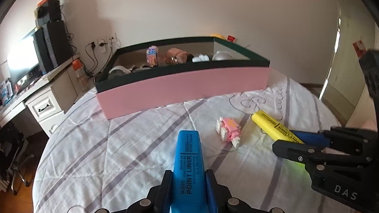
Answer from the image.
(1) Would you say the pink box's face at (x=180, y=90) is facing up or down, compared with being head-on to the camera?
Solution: Down.
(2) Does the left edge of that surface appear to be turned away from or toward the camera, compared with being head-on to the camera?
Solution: Toward.
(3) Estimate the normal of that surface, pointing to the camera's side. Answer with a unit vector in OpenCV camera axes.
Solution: [0.29, 0.53, -0.80]
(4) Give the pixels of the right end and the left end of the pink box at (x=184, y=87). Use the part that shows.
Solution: (x=271, y=77) and (x=99, y=108)
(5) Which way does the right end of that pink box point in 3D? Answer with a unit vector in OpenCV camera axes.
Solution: [0.96, -0.20, 0.21]
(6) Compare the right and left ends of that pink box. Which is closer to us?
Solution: Left.
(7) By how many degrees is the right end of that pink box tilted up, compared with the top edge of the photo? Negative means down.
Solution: 10
